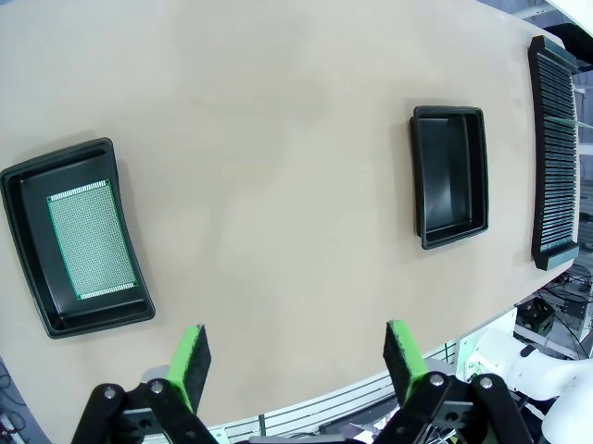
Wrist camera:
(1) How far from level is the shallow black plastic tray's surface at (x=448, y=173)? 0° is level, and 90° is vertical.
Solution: 1°
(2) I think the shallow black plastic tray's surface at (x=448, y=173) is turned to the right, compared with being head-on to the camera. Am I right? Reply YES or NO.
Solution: YES
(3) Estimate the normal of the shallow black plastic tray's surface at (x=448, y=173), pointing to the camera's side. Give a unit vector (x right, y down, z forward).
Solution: [0.33, 0.16, -0.93]
